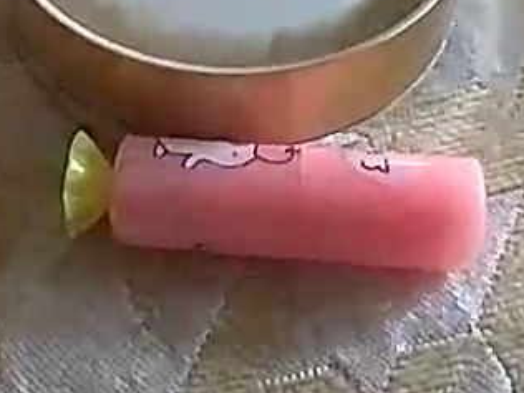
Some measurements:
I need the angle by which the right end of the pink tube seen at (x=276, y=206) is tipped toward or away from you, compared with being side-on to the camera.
0 degrees

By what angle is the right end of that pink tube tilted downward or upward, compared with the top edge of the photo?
Down by 7 degrees

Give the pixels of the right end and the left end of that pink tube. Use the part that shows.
(x=487, y=227) and (x=65, y=179)

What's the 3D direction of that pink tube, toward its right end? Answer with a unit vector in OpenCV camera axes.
(0.99, 0.12, -0.01)

